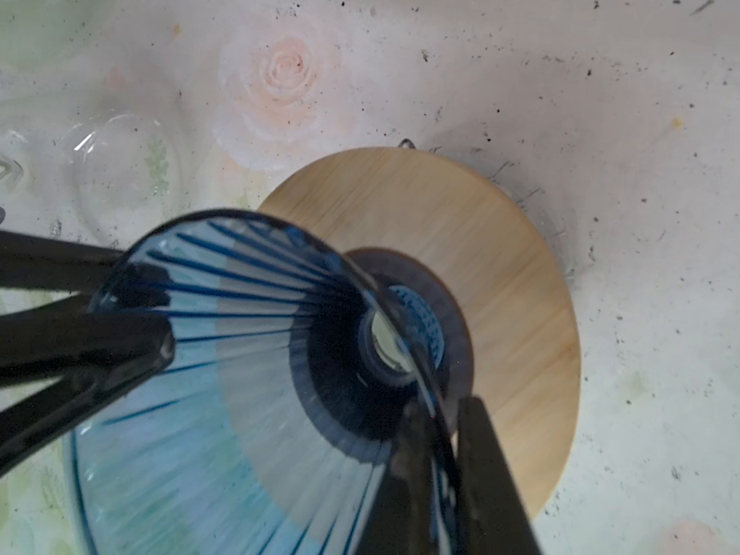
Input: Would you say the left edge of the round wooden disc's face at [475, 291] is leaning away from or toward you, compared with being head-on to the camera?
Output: Away
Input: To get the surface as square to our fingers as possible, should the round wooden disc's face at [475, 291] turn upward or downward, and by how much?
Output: Turn it down by 28°
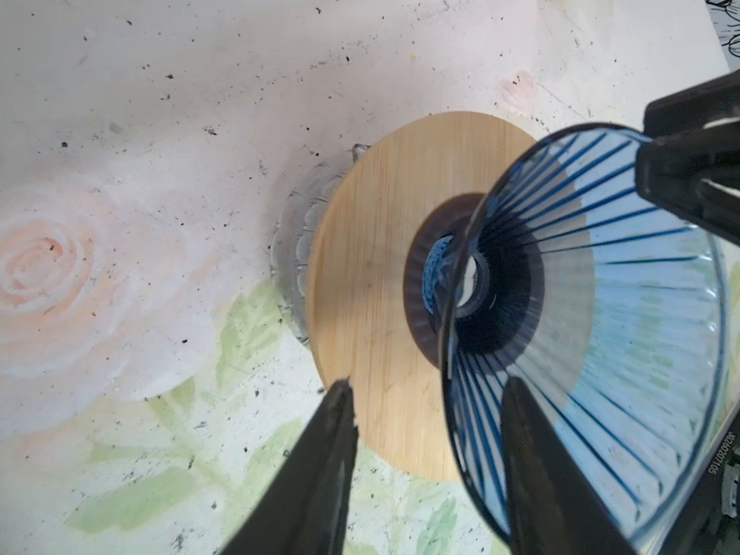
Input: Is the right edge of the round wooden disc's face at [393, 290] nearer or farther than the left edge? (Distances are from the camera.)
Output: Farther
